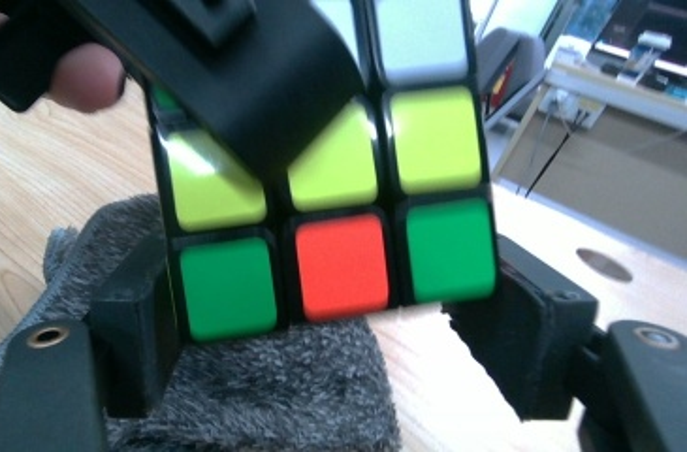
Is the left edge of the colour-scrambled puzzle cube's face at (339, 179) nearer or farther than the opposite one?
Nearer.

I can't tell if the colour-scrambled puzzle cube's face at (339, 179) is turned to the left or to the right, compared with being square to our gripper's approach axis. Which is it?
Right.

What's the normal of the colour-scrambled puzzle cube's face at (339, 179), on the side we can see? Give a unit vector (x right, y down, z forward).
(0.32, 0.17, -0.93)

